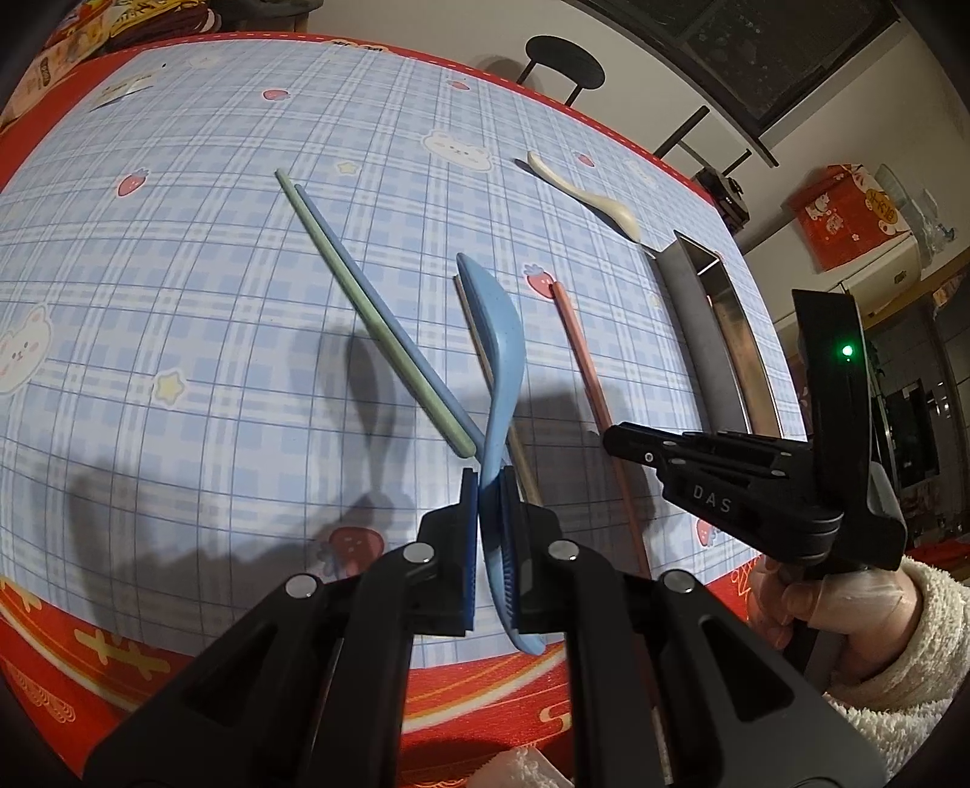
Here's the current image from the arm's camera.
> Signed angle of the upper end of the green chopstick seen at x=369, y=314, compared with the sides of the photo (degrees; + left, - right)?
34
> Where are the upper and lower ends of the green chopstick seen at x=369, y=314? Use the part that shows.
x=277, y=169 and x=470, y=457
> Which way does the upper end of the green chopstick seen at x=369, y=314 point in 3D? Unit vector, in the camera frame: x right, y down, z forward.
[-0.59, -0.81, 0.03]
